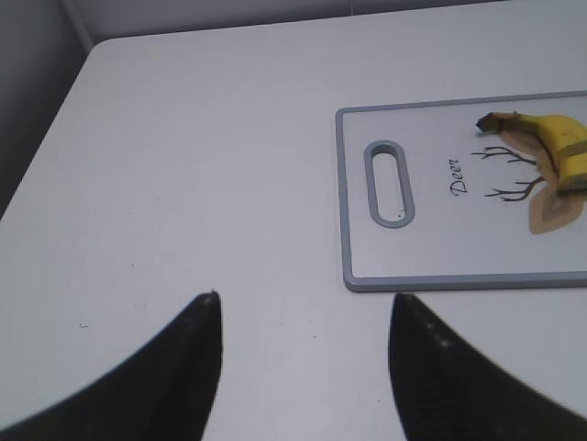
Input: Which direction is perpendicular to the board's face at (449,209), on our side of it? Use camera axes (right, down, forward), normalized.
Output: [-0.12, -0.61, -0.79]
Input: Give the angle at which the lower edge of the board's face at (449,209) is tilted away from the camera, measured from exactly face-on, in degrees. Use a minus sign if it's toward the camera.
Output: -39
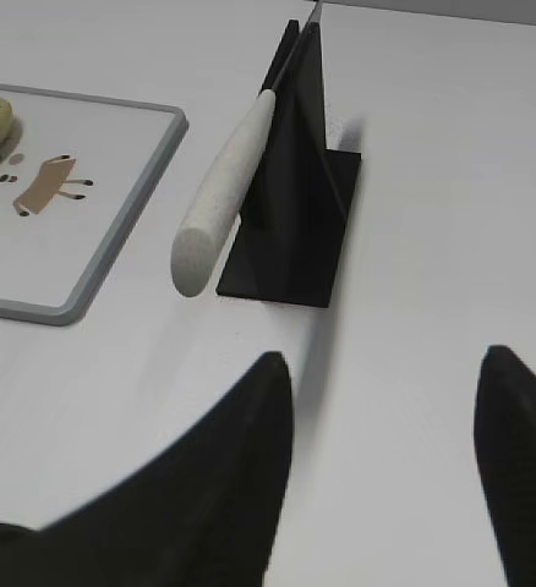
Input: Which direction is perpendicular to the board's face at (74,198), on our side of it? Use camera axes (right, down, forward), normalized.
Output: [-0.12, -0.57, -0.81]
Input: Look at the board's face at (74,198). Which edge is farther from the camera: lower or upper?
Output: Upper.
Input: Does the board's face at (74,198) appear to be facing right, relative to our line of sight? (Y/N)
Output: N
